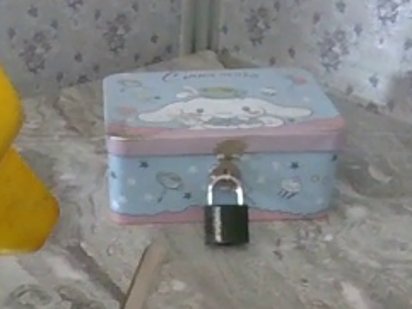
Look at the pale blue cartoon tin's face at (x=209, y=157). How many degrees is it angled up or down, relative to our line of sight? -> 34° down
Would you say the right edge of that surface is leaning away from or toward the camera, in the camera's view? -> away from the camera
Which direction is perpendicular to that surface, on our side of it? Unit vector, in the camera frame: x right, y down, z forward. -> x=0.13, y=0.55, z=-0.82
